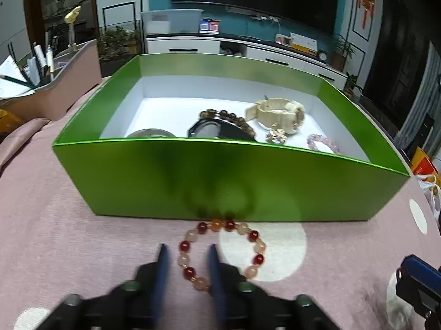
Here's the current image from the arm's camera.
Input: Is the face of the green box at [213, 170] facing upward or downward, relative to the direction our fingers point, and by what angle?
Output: Downward by 40 degrees.
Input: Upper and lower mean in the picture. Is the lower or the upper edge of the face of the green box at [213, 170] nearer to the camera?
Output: The upper edge.
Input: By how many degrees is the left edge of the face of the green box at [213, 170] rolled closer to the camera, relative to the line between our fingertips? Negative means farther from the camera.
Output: -3
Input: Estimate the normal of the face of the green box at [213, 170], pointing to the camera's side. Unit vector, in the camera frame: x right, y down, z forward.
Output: [0.06, 0.71, -0.70]
